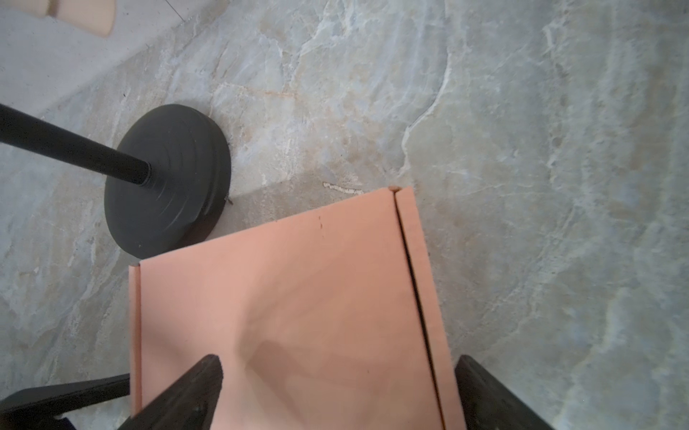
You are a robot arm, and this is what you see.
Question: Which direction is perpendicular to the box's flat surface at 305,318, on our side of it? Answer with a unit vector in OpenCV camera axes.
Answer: x=-0.28, y=-0.19, z=-0.94

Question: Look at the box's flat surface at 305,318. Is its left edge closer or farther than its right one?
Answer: farther

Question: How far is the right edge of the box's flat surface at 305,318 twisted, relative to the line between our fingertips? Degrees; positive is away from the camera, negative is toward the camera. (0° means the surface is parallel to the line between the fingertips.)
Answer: -19

